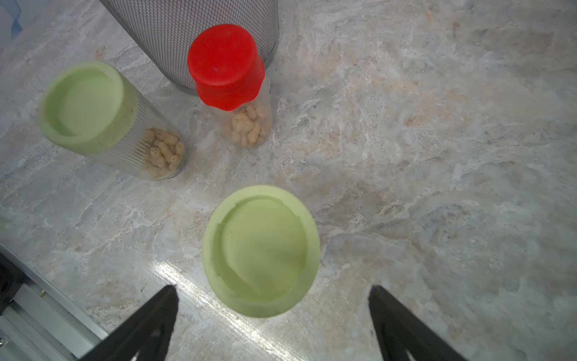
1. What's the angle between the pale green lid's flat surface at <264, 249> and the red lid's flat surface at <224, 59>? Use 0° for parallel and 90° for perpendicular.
2 degrees
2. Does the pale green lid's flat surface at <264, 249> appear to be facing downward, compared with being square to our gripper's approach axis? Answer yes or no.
No
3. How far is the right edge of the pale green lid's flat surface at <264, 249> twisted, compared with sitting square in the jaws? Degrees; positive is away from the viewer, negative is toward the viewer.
-3
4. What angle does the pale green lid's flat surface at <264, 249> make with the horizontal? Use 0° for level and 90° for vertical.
1 degree
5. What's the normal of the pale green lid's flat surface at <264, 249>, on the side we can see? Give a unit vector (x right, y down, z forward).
(0.00, -0.26, -0.97)
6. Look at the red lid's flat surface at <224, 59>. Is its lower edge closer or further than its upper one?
Closer
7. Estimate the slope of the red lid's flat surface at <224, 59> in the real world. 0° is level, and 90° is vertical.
3 degrees
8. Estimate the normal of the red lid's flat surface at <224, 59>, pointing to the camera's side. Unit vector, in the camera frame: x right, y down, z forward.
(0.03, -0.23, -0.97)
